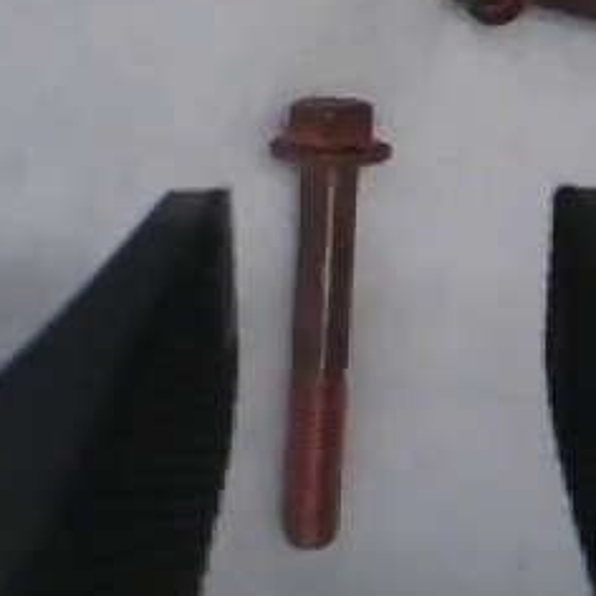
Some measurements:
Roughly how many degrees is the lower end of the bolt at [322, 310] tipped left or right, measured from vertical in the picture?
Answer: left by 3 deg
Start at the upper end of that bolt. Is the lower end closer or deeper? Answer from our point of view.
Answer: deeper
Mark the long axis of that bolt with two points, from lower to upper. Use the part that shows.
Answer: [311, 547] and [332, 98]
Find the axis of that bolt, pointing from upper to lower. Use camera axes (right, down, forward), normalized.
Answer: (-0.04, 0.96, 0.29)
